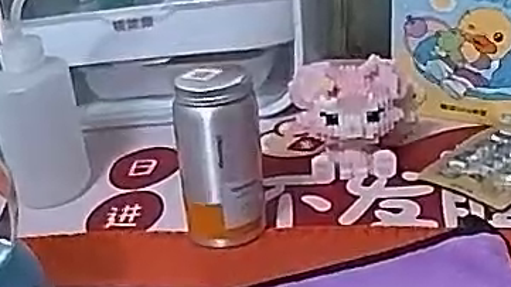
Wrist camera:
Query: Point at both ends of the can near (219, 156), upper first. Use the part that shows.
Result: (213, 66) and (227, 248)
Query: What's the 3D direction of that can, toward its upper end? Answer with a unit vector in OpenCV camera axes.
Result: [-0.06, -0.93, -0.36]
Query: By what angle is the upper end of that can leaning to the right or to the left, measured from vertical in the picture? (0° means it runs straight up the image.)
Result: to the left by 4 degrees
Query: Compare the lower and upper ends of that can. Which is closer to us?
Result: the upper end
